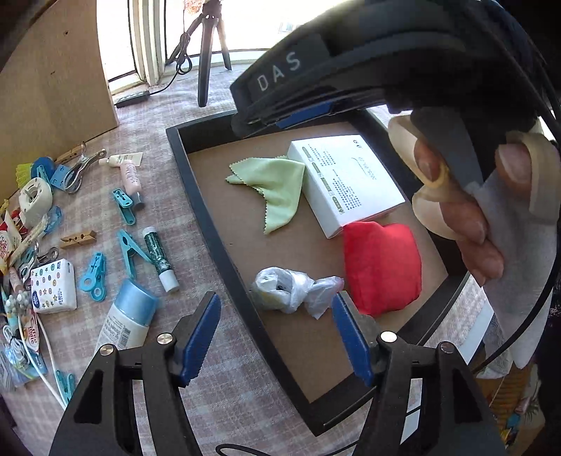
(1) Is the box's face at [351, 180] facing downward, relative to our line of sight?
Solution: No
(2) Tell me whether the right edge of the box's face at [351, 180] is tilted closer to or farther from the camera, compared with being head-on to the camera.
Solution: Farther
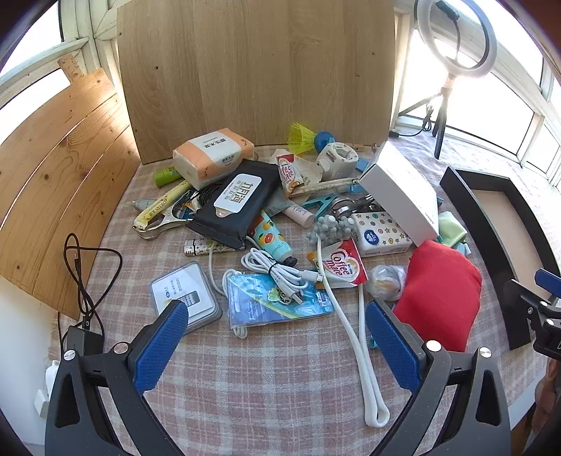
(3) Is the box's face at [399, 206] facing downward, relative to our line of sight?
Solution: Yes
